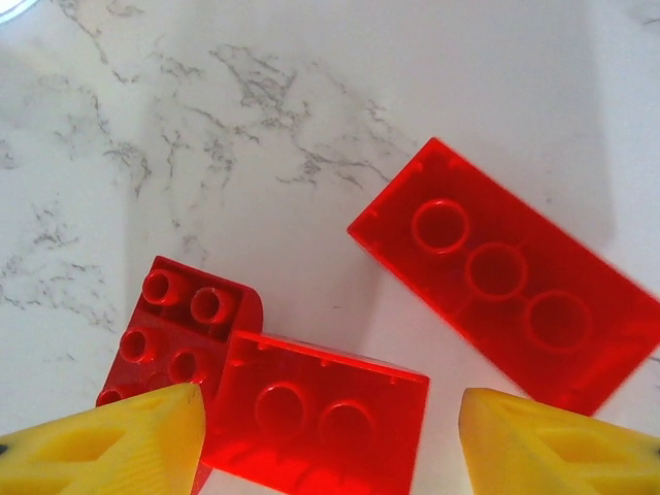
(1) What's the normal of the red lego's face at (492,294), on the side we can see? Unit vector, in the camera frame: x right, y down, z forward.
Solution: [-0.27, -0.18, -0.95]
